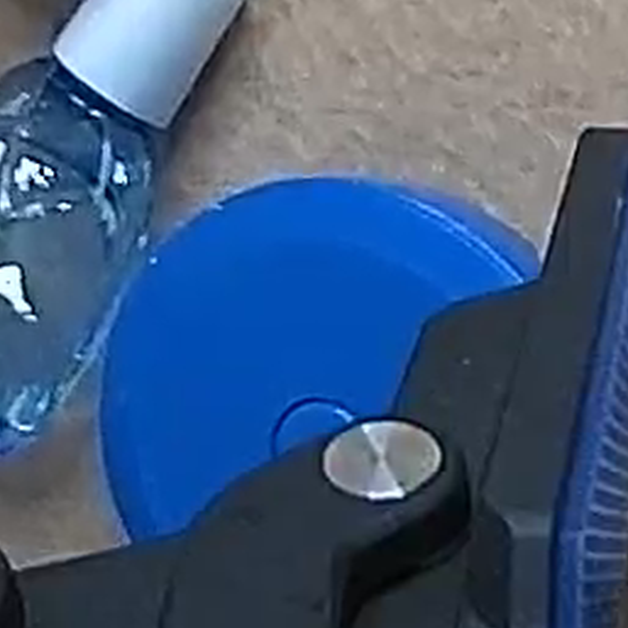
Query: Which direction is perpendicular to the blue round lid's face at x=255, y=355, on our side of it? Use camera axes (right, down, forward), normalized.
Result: (-0.44, 0.10, -0.89)
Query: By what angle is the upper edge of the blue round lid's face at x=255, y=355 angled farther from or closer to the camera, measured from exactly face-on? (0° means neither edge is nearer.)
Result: closer to the camera by 8°
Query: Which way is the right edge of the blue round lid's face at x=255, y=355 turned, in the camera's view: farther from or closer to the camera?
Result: closer to the camera
